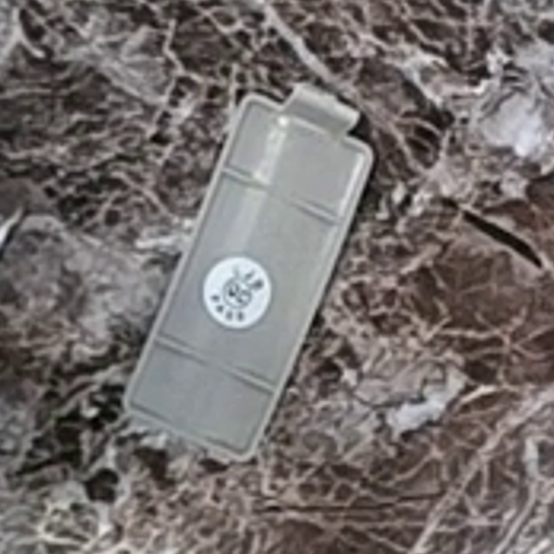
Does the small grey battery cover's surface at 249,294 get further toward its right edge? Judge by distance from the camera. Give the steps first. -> Normal (right, down, forward): (0.20, 0.03, -0.98)
Result: Yes.
